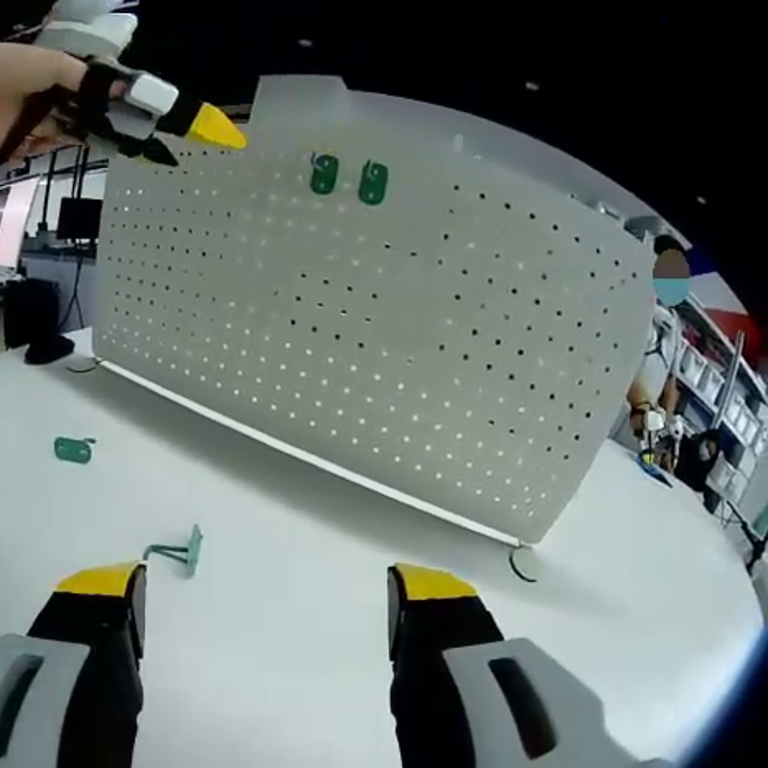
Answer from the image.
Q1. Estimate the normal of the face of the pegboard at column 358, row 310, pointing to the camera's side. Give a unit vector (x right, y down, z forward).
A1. (-0.15, 0.27, -0.95)

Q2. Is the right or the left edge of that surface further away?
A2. Left.

